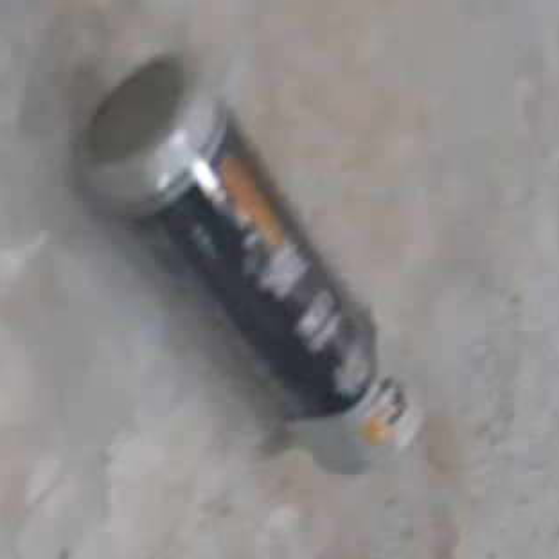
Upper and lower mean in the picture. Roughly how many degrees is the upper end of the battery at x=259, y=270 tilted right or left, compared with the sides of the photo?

34 degrees left.

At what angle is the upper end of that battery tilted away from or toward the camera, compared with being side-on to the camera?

42 degrees toward.

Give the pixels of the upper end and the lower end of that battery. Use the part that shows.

x=127, y=75 and x=389, y=460

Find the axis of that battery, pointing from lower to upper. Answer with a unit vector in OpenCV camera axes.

[-0.44, -0.60, -0.67]

